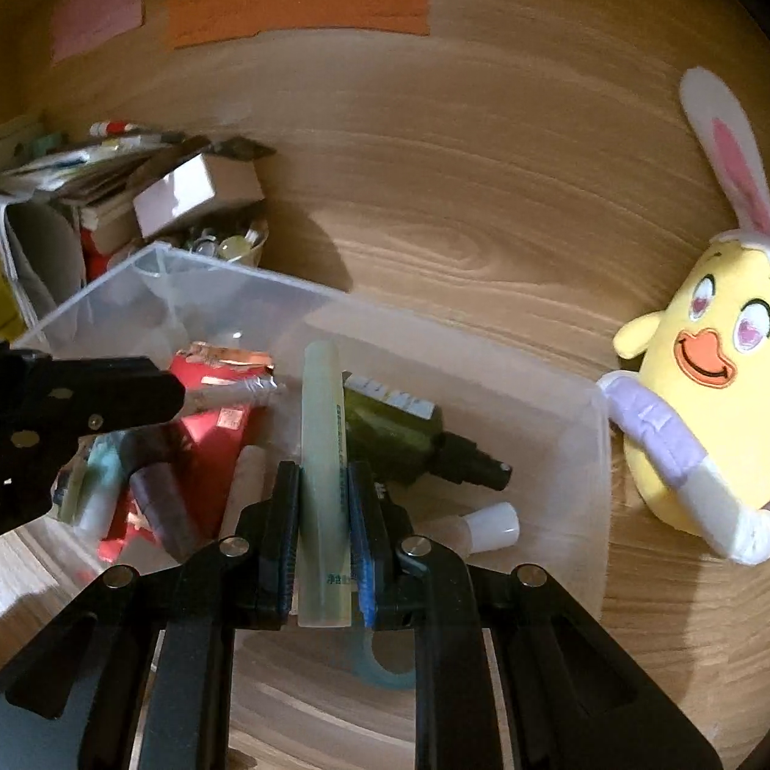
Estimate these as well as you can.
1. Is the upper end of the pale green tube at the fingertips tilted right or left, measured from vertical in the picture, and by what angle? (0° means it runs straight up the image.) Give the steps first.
Ends: upper x=321, y=341; lower x=323, y=627
Result: 0°
